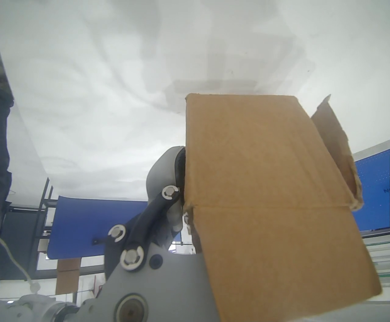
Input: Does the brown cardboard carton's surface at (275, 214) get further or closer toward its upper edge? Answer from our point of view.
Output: further
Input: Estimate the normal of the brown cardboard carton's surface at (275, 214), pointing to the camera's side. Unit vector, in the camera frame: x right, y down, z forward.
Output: x=0.05, y=-0.52, z=-0.85
